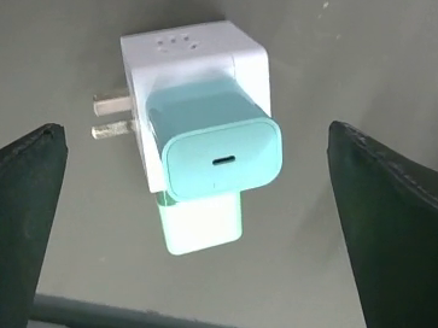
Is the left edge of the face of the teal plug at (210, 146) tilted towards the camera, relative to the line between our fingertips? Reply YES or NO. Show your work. Normal (right, down, forward): x=0.27, y=0.48, z=-0.84
Line between the fingertips: x=1.00, y=-0.01, z=0.03
Result: YES
